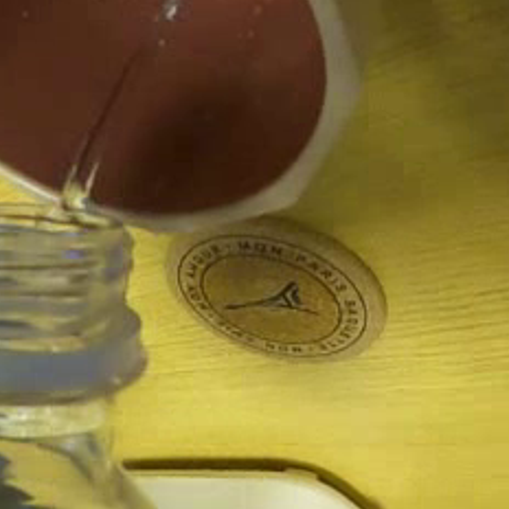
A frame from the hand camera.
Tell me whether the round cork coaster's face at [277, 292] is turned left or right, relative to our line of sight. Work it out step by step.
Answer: Normal (right, down, forward): x=-0.34, y=0.70, z=-0.63
Result: Left
